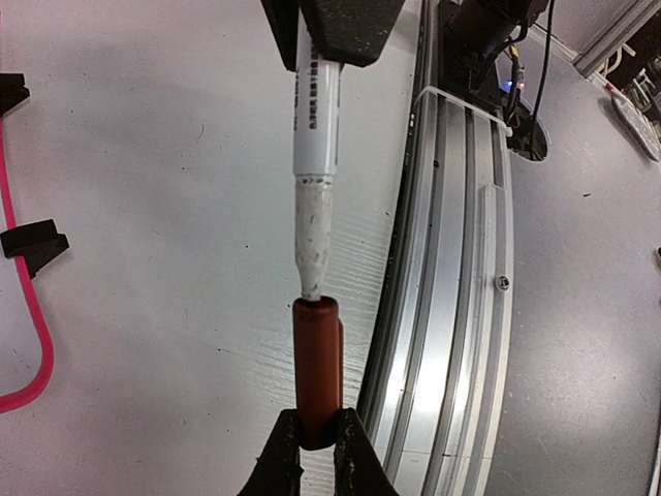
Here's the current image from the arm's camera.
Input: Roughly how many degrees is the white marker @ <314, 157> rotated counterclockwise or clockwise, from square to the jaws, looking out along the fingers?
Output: clockwise by 2 degrees
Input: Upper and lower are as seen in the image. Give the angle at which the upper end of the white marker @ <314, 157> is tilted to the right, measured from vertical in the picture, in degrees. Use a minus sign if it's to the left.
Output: 1
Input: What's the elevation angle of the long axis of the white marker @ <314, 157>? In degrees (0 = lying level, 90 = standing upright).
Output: 32 degrees
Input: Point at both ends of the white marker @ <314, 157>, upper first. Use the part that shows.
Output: <318, 15> and <311, 300>
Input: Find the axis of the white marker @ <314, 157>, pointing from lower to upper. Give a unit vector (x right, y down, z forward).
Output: (0.03, -0.98, -0.22)
